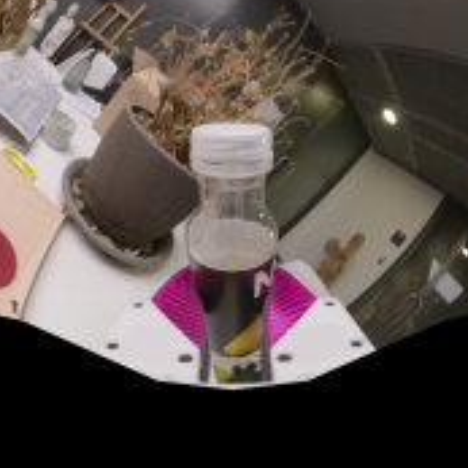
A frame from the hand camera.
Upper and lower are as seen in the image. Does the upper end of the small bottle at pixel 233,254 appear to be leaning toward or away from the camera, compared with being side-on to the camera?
Toward the camera
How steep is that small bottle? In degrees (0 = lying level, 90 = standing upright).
44 degrees
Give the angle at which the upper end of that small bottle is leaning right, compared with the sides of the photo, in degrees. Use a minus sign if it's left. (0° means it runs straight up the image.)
0
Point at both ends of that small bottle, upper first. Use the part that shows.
233,123 and 234,381
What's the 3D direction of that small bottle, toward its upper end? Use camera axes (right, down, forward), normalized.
(0.00, -0.89, -0.45)
